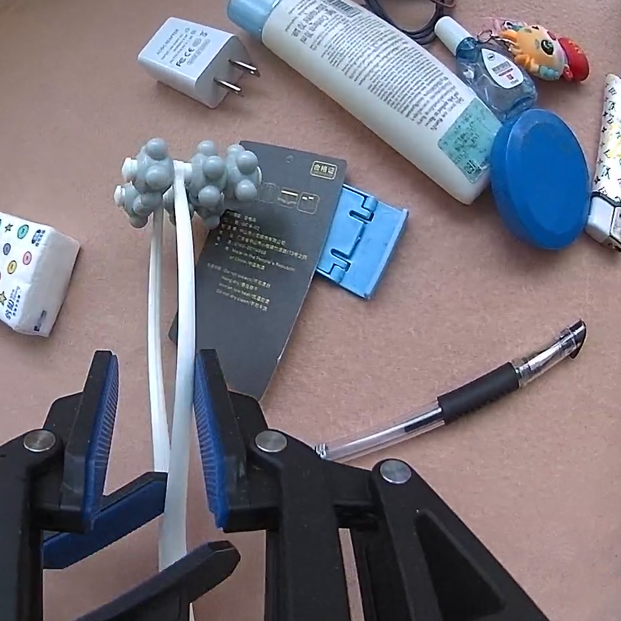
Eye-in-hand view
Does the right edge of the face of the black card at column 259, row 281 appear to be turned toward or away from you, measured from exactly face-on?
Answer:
Toward me.
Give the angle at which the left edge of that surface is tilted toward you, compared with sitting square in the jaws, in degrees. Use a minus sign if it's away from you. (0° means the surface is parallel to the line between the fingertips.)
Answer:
-34
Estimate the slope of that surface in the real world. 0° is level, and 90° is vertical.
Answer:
4°.
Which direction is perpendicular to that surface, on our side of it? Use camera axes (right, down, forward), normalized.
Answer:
[-0.21, -0.06, -0.97]
